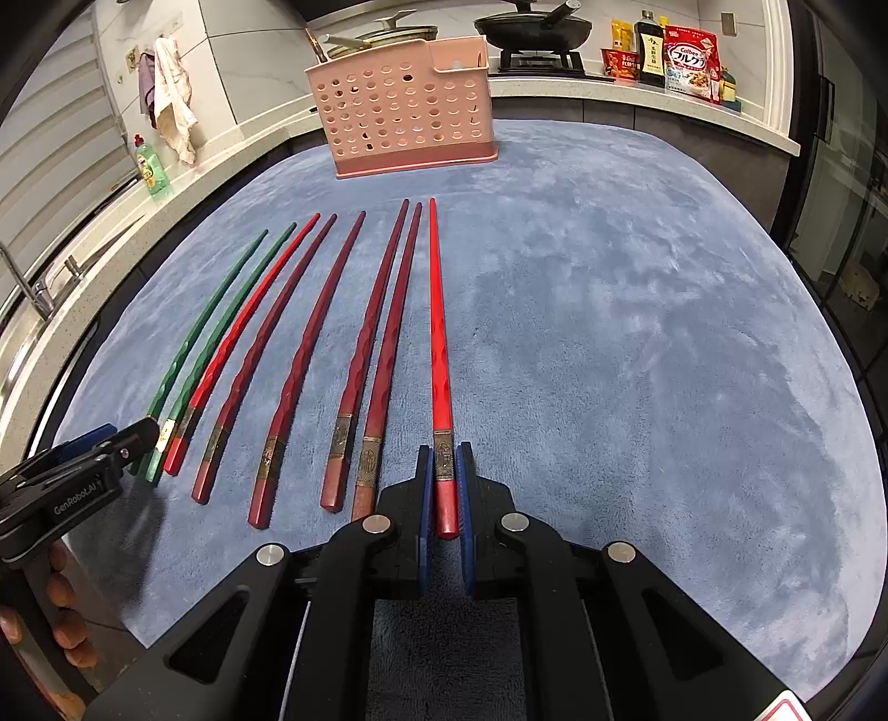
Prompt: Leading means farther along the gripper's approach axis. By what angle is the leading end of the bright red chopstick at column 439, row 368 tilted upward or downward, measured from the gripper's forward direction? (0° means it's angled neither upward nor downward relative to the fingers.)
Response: Up by 37°

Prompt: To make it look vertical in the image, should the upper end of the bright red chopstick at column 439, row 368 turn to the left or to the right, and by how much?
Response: Turn it right by 3°

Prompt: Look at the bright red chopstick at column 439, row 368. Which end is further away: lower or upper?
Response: Upper

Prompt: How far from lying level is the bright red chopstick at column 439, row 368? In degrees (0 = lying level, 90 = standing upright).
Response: 1°

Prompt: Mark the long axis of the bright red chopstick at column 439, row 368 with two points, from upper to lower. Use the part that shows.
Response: column 432, row 198 and column 447, row 539

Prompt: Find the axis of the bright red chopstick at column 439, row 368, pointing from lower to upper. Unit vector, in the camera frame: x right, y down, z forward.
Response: [-0.04, -0.77, 0.64]

